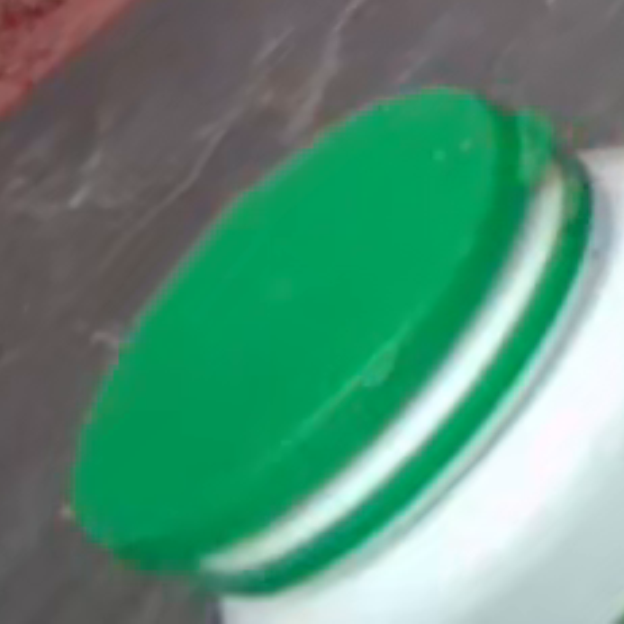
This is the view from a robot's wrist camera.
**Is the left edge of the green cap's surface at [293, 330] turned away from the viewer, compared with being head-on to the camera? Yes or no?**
yes

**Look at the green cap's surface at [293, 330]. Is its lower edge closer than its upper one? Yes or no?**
yes

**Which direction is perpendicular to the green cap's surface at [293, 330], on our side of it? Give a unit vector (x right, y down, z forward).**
(-0.69, -0.46, -0.57)

